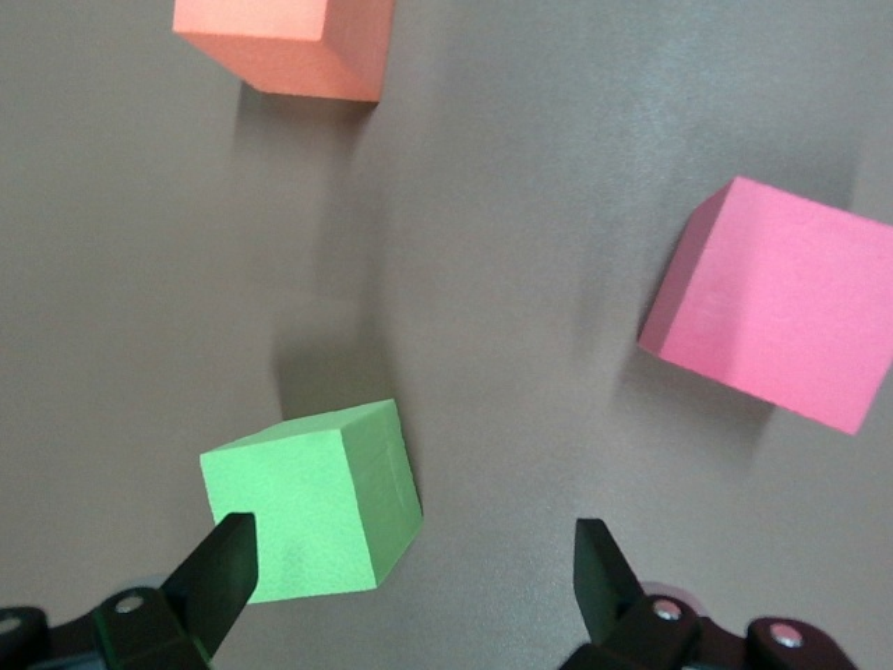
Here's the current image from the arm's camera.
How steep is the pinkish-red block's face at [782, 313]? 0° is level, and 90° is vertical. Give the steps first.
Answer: Normal (right, down, forward): [-0.22, 0.05, -0.97]
Up: [-0.21, 0.07, -0.97]
Result: 1°
